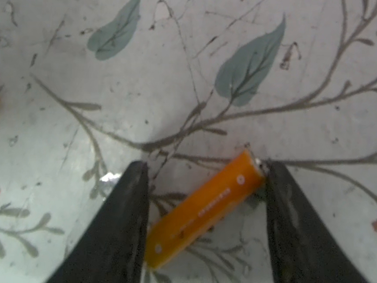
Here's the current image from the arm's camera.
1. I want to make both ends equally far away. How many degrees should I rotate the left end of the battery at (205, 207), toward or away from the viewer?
Turn it toward the viewer by 18°.
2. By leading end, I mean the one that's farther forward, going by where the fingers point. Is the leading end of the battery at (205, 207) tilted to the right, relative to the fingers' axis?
Yes.
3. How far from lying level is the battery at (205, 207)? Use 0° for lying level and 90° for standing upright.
1°.
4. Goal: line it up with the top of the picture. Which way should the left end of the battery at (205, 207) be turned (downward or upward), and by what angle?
Turn it upward by 39°.
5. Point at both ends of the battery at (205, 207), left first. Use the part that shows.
(143, 257) and (259, 163)
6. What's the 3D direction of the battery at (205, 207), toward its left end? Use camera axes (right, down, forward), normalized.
(-0.80, 0.55, 0.26)
